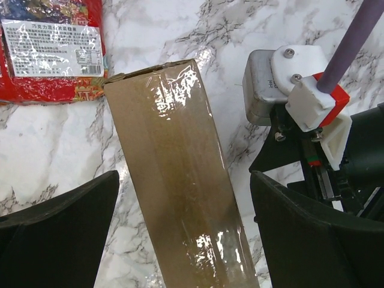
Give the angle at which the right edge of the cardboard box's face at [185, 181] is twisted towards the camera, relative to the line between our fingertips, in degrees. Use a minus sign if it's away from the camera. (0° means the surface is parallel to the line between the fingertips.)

-6

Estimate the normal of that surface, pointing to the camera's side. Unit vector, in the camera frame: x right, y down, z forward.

(0.09, 0.06, -0.99)

